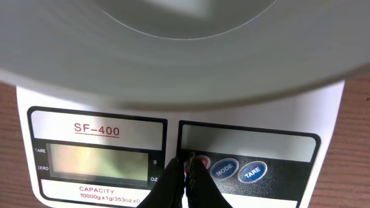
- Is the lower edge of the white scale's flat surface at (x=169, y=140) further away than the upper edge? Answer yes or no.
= yes
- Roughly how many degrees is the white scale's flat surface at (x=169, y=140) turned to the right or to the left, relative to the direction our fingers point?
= 2 degrees left
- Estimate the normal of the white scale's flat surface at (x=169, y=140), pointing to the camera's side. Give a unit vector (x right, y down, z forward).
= (-0.04, 0.26, -0.96)
